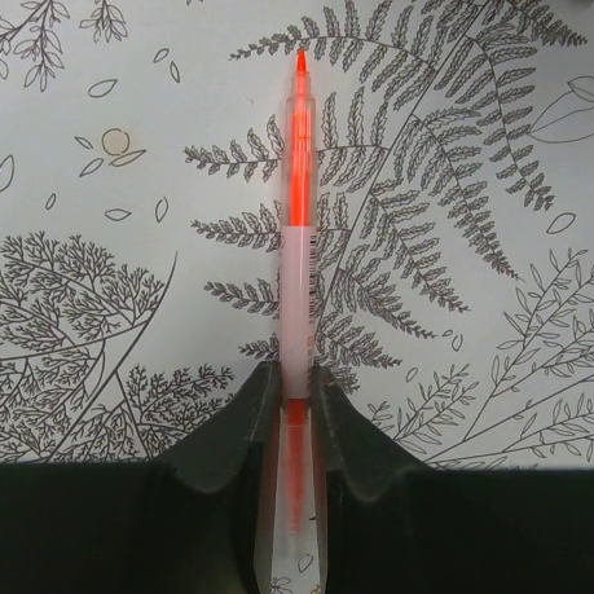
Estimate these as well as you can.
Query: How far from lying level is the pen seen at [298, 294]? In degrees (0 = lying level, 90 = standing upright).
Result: 0 degrees
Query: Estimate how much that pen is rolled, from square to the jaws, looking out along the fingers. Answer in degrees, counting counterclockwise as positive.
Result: -1
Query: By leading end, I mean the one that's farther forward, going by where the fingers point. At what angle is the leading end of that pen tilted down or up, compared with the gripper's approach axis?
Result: 51 degrees up
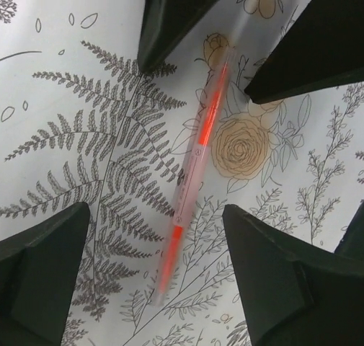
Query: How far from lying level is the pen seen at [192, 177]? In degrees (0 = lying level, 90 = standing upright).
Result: 0 degrees
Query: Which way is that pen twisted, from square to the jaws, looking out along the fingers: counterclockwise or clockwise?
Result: Clockwise
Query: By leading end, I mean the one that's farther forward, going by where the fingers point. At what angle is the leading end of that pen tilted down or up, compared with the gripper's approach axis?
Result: 49 degrees up
